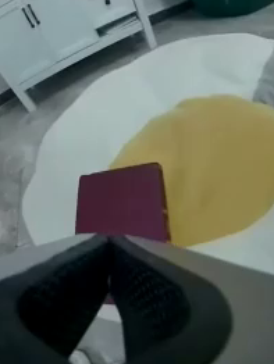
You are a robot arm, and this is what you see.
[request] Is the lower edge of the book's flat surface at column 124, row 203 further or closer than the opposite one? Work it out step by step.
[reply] Normal (right, down, forward): x=-0.29, y=-0.33, z=-0.90
Result: closer
